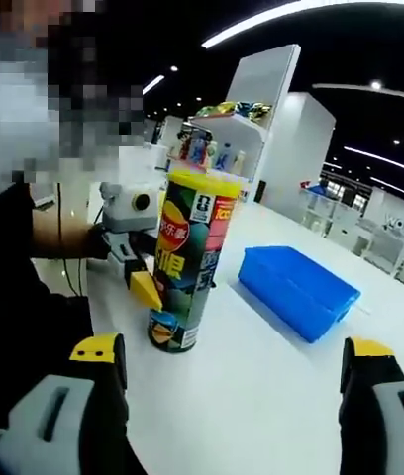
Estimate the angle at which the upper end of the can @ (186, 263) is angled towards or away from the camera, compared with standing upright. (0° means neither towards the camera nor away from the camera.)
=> 0°.
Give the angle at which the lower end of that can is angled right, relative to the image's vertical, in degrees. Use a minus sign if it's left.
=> -9
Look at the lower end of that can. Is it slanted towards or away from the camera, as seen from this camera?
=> Away from the camera.
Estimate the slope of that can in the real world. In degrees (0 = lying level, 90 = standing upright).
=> 87°.
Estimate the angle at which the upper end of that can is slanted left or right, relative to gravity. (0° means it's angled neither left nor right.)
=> Left by 3°.
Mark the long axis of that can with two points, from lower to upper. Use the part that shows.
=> (174, 352) and (203, 174)
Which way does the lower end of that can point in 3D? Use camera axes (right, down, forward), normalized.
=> x=-0.19, y=0.91, z=0.36
